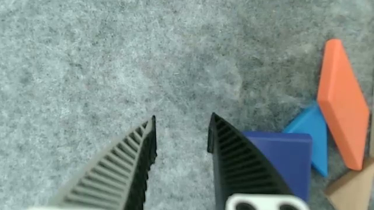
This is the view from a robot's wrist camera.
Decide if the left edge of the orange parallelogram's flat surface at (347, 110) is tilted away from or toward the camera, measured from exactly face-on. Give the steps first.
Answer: Normal (right, down, forward): [0.48, 0.09, -0.87]
Result: toward the camera
